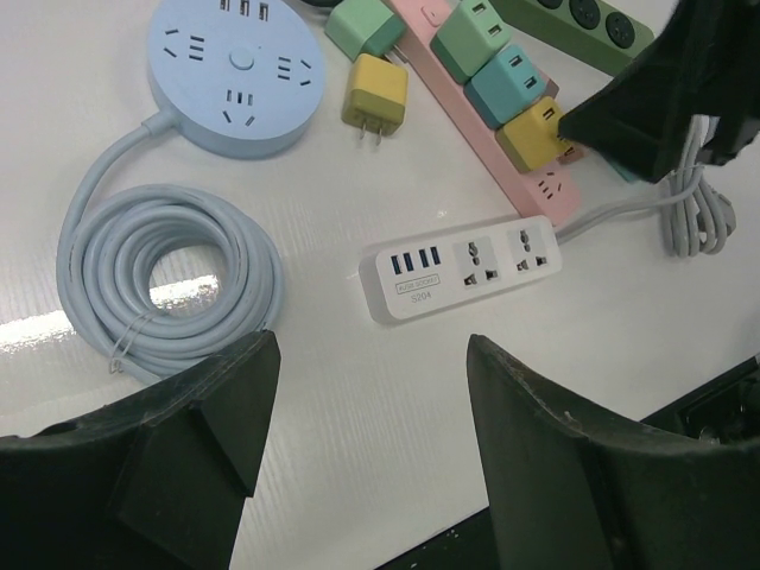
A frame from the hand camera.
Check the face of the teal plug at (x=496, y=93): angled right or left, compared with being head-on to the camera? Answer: left
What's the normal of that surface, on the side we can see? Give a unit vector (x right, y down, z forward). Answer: x=-0.68, y=0.59, z=-0.44
